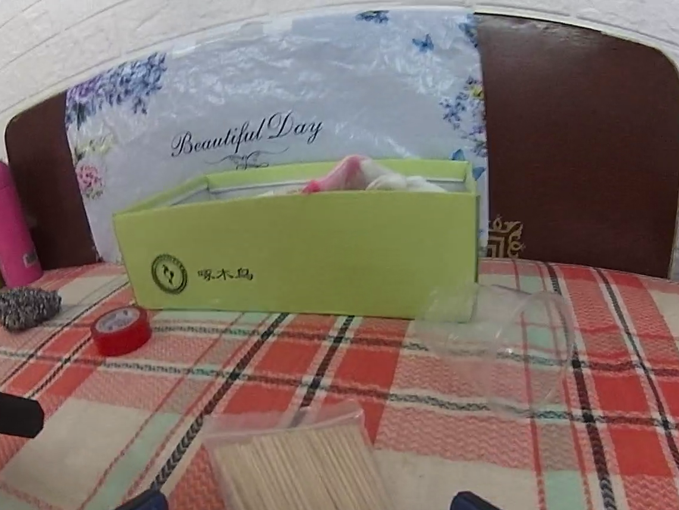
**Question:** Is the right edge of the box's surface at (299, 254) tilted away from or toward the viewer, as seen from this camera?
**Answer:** toward

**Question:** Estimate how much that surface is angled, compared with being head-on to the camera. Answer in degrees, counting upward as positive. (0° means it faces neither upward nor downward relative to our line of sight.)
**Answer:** -23

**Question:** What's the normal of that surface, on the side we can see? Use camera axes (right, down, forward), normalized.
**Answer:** (-0.25, 0.36, -0.90)

